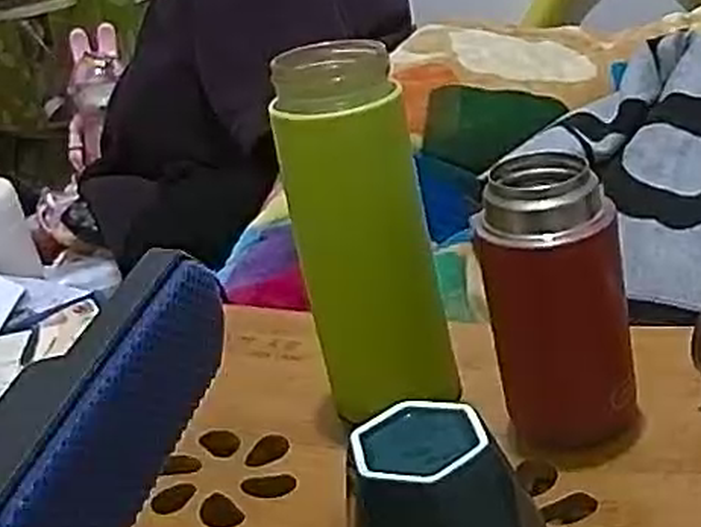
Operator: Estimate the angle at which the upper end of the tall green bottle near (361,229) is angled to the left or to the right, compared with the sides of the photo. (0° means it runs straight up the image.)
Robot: left by 11°
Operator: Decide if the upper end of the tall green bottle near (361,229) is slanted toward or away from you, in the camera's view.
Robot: toward
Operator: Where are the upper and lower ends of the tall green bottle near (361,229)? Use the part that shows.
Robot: (329,41) and (401,415)
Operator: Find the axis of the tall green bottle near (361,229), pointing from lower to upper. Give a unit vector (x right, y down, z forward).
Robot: x=-0.17, y=-0.89, z=-0.41
